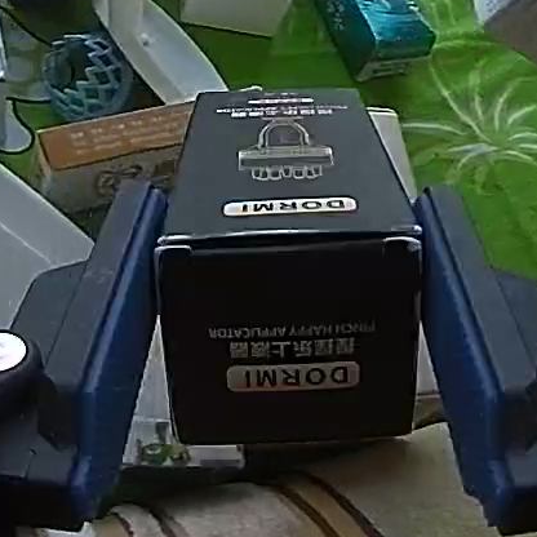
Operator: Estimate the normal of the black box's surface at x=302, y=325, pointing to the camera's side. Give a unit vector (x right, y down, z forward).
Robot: (0.02, 0.48, -0.88)
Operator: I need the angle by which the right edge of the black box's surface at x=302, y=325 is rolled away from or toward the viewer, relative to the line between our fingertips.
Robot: Away by 1°
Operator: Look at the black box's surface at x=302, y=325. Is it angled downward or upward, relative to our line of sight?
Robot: Down
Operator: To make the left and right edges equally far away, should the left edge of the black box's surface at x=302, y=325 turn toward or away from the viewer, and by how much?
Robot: Turn it away from the viewer by 4°
